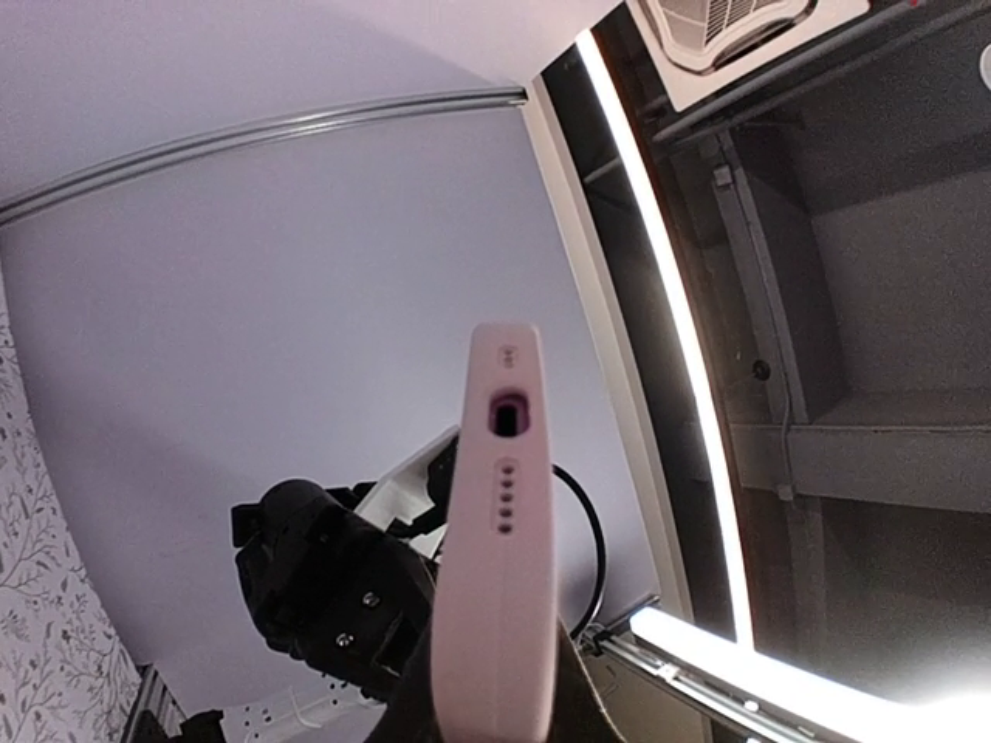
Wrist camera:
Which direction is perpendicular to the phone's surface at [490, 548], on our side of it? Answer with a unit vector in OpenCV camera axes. (-0.03, -0.73, -0.68)
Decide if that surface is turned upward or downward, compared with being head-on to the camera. Up
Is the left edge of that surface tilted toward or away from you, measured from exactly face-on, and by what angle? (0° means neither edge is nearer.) 2° away
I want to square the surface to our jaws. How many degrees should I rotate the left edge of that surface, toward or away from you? Turn it 1° toward me
